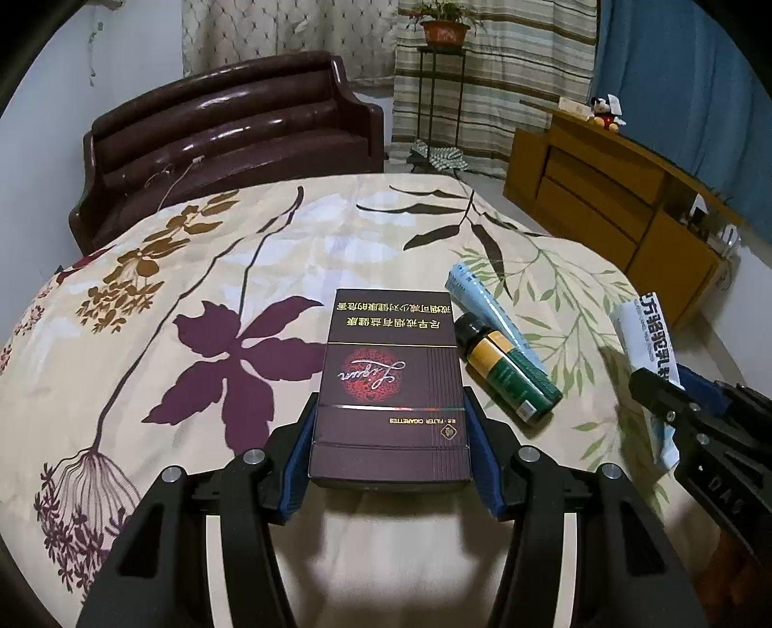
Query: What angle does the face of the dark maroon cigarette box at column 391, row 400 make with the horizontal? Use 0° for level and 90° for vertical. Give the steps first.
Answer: Normal (right, down, forward): [0.02, -0.66, -0.75]
Up: [0.02, -0.69, -0.73]
Result: 2 deg.
